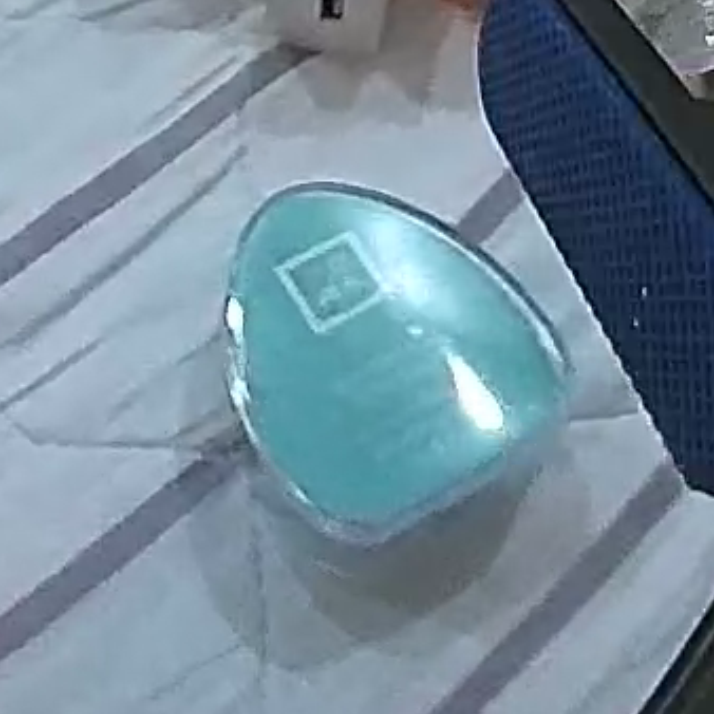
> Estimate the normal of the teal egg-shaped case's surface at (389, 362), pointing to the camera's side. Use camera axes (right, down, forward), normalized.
x=0.09, y=-0.39, z=-0.92
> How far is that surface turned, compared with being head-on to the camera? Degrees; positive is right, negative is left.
7
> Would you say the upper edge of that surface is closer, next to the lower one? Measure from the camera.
No
